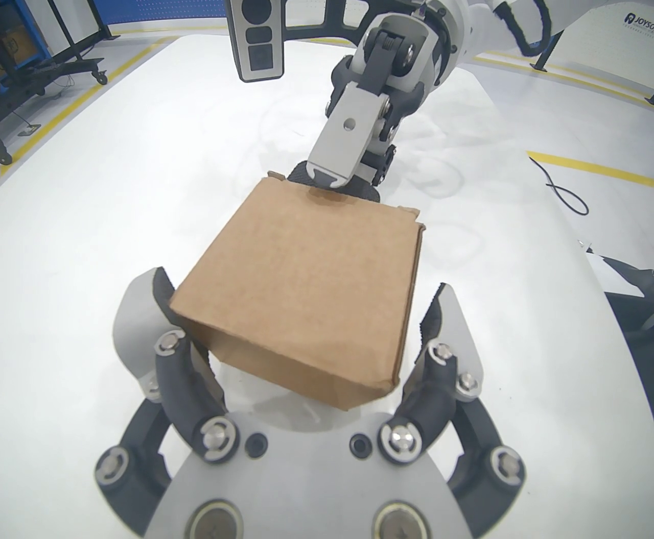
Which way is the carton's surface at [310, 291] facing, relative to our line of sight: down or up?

Up

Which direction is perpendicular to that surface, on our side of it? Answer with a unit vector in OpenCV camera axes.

[0.11, -0.56, -0.82]

